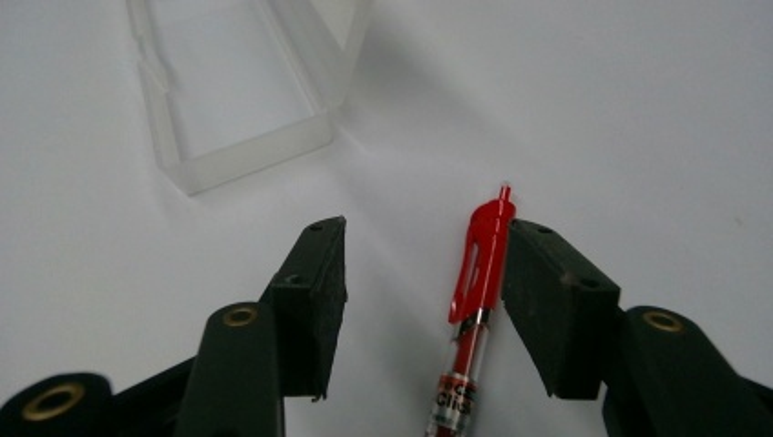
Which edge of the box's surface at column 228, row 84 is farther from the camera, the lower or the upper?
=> Upper.
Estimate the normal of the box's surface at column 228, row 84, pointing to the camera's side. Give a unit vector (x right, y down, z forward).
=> x=-0.06, y=-0.50, z=-0.87
